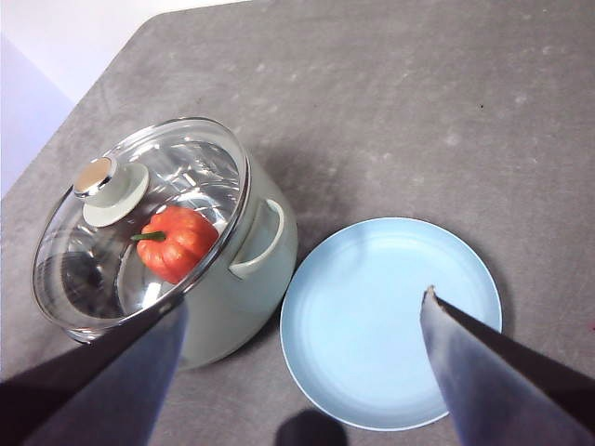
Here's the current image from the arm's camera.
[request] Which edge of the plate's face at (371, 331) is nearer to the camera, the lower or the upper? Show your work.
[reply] Normal (right, down, forward): [-0.37, -0.52, -0.77]
Result: lower
